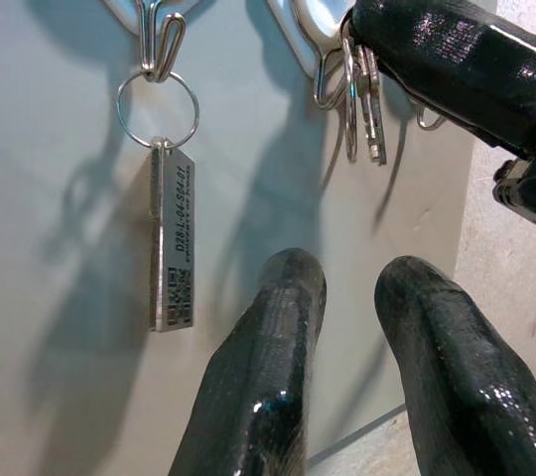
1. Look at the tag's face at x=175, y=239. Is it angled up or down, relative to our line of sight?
Up.
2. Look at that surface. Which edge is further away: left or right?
Right.
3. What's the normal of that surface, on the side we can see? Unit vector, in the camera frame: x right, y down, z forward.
(0.95, -0.08, -0.30)
